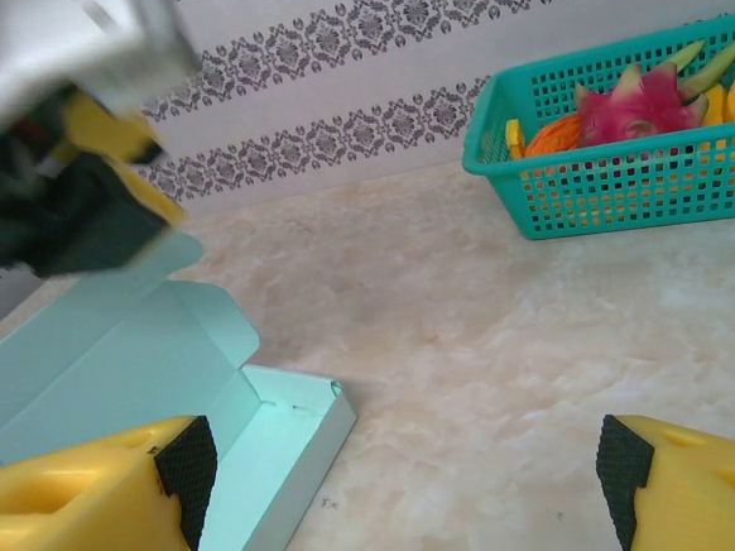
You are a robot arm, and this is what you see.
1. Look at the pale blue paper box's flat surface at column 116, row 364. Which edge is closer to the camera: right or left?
Left.
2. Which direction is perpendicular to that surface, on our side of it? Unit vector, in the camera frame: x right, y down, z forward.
x=0.78, y=0.01, z=-0.62
